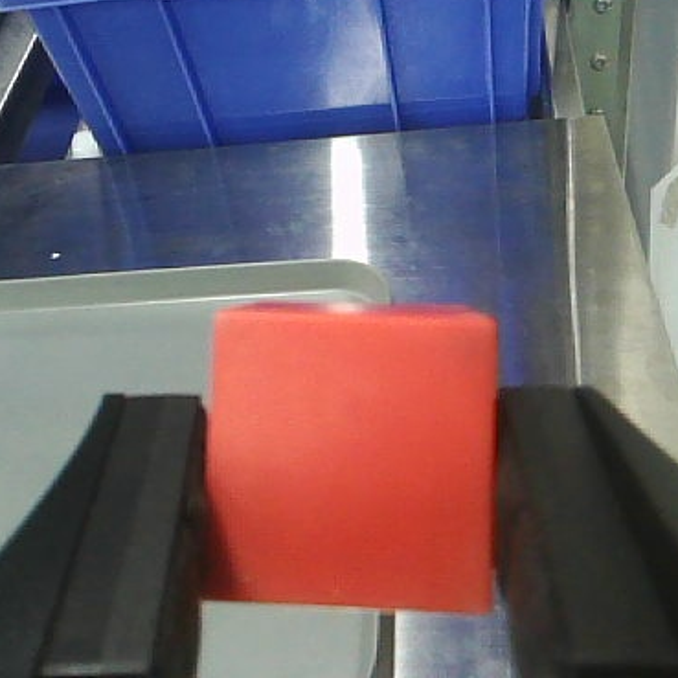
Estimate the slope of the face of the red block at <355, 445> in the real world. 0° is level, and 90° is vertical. 60°
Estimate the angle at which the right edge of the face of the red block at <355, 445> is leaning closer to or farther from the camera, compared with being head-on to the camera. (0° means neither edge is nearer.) 1° farther from the camera
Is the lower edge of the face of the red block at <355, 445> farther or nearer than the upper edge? Farther
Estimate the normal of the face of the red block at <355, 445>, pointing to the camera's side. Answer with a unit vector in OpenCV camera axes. [0.00, 0.24, -0.97]
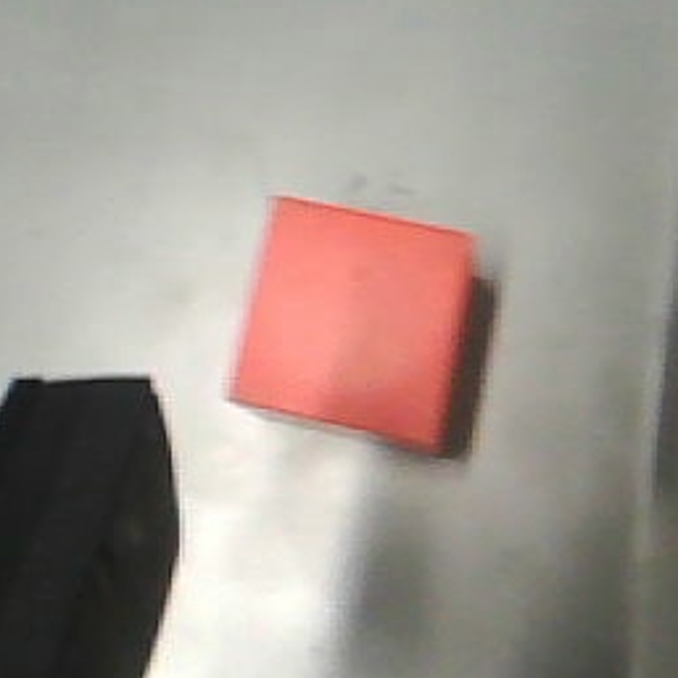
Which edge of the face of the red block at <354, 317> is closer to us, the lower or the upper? The lower edge
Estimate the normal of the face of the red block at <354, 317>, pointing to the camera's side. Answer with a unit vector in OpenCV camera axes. [-0.10, -0.16, -0.98]
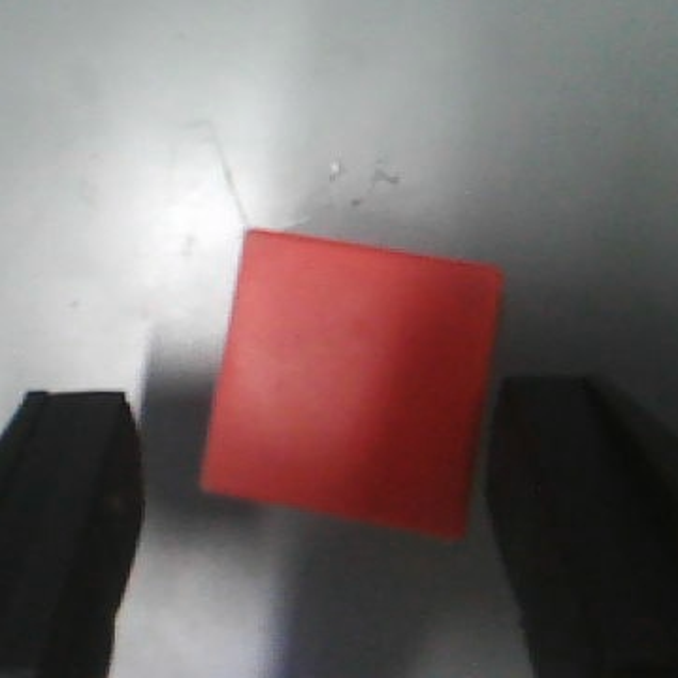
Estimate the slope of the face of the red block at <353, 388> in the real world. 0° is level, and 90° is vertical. 2°
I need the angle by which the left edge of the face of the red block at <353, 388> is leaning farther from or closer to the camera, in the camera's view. 3° farther from the camera
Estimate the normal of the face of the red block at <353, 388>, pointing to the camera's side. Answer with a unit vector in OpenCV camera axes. [-0.07, 0.03, -1.00]
